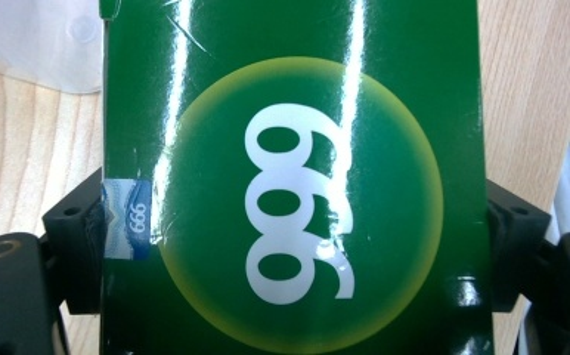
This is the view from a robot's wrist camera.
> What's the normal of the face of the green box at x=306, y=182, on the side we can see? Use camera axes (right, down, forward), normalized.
x=0.08, y=-0.01, z=-1.00
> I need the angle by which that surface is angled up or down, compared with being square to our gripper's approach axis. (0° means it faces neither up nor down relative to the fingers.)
Up by 18°
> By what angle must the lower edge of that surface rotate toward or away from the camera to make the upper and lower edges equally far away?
0°
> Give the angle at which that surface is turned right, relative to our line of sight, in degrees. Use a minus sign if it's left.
9
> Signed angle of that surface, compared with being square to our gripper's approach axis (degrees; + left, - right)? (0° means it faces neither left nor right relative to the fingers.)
0
